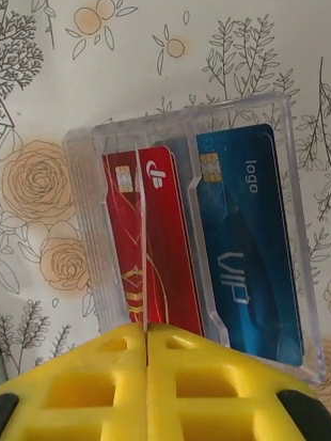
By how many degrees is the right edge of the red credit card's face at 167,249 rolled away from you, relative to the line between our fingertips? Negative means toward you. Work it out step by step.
Normal (right, down, forward): [-0.41, 0.27, -0.87]
Line between the fingertips: [1.00, -0.02, 0.06]
Result: -28

